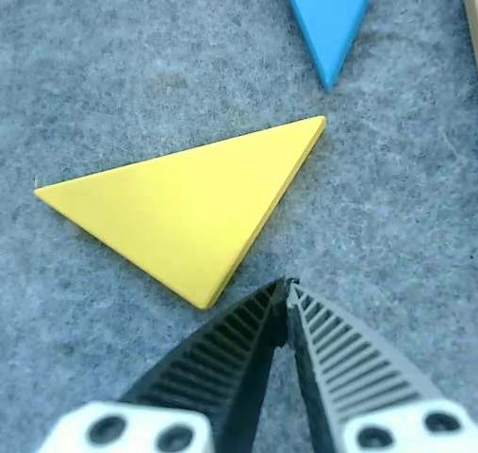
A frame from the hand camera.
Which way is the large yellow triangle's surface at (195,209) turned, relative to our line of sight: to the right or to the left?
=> To the left.
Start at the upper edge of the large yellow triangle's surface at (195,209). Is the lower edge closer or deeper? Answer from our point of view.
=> Closer.
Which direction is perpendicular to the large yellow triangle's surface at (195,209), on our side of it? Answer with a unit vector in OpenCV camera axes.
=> (-0.27, -0.10, -0.96)
